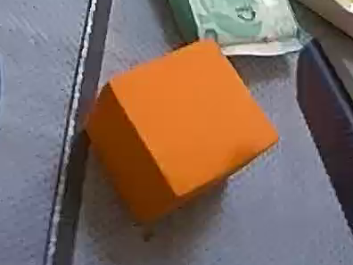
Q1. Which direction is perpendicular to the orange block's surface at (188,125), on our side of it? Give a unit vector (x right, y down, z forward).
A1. x=0.31, y=-0.36, z=-0.88

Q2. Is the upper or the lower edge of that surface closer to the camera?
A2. the lower edge

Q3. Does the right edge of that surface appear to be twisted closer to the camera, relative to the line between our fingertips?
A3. no

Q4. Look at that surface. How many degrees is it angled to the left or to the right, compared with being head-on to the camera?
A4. 21° to the right

